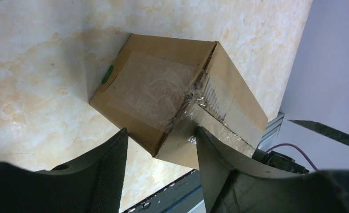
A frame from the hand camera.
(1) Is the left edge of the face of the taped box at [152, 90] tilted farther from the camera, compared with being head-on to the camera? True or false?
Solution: true
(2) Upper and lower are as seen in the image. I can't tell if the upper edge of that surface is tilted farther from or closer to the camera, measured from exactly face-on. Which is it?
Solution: farther from the camera
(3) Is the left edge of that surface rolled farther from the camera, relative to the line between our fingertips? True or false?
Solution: true
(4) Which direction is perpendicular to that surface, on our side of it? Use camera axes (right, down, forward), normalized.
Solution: (-0.54, -0.39, -0.75)
